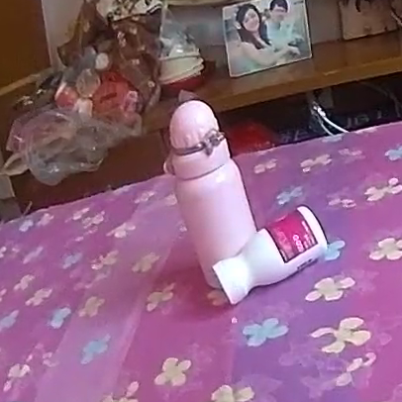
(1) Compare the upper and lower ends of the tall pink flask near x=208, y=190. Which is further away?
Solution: The lower end.
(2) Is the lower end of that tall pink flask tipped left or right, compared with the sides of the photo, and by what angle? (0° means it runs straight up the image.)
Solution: 15° right.
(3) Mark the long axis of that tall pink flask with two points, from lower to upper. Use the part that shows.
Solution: x=235, y=278 and x=187, y=100
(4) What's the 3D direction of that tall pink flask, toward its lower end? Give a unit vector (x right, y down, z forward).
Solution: [0.30, 0.93, 0.19]
